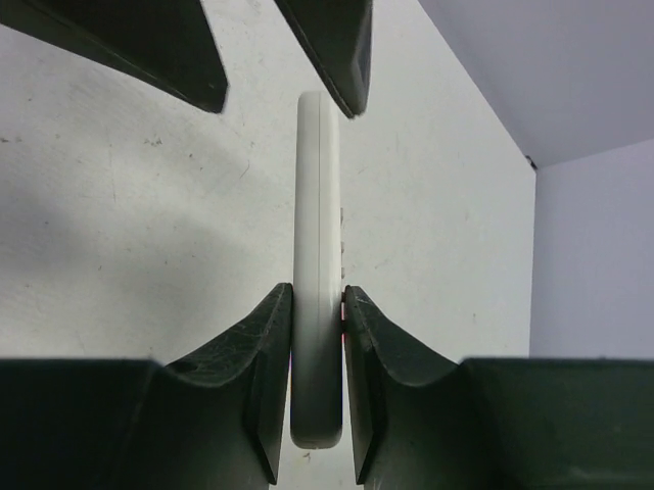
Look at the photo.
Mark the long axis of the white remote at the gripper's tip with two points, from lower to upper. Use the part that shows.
x=318, y=448 and x=314, y=92
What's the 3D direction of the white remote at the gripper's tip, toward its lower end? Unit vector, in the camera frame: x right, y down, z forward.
[0.02, 0.94, -0.33]
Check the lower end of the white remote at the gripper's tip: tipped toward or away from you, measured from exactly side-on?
toward
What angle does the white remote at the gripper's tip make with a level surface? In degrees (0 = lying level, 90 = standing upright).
6 deg
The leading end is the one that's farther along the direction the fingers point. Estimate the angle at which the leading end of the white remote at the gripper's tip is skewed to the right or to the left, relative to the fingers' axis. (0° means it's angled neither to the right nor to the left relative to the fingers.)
1 deg left
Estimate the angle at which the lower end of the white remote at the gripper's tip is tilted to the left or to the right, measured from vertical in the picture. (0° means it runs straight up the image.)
1 deg right
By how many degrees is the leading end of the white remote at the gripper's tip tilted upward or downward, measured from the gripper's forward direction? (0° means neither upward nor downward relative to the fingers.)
21 deg up
